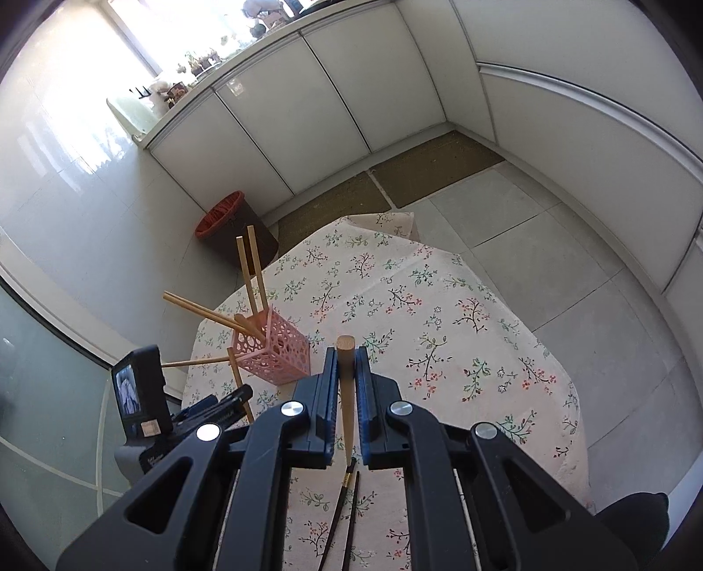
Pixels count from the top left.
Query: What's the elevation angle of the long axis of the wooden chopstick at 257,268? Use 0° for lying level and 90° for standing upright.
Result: 52 deg
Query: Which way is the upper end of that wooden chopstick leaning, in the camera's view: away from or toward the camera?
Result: Toward the camera
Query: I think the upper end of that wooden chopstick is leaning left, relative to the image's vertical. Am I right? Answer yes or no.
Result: Yes
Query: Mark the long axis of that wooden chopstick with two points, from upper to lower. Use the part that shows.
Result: 250,225 and 266,311
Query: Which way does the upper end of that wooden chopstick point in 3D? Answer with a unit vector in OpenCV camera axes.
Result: x=-0.09, y=-0.94, z=-0.32
